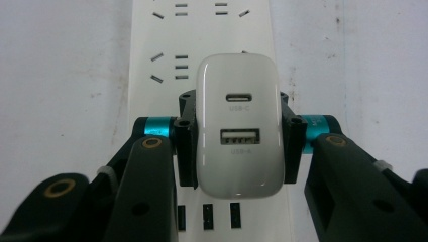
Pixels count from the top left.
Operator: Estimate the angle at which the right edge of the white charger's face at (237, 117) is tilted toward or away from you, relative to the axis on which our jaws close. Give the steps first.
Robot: Normal (right, down, forward): [-0.04, -0.23, -0.97]
Line between the fingertips: [1.00, 0.01, 0.01]
Result: 3 degrees toward.
